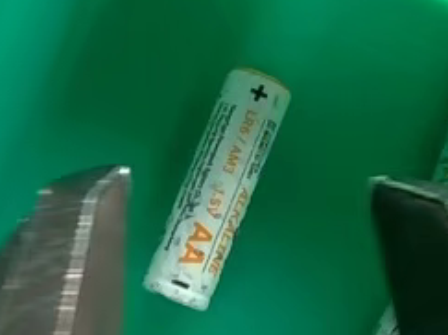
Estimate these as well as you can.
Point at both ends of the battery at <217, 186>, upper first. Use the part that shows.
<261, 73> and <172, 300>

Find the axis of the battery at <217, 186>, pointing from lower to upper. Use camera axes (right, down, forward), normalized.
[0.35, -0.91, 0.20]

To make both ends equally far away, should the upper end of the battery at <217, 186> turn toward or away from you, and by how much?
Turn it 10° toward me

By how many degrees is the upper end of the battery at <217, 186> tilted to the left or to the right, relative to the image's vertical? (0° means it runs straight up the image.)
21° to the right

